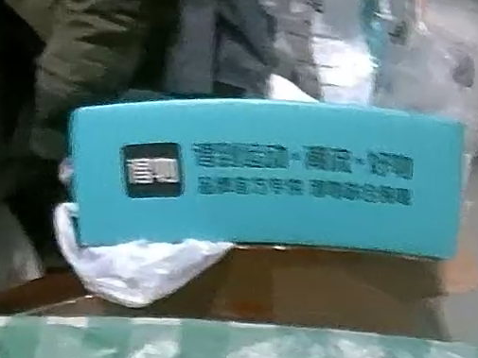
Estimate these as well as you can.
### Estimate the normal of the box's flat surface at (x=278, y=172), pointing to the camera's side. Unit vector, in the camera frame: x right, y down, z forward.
(-0.04, 0.14, -0.99)

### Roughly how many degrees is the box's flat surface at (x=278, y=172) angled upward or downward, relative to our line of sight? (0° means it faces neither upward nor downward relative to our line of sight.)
7 deg downward

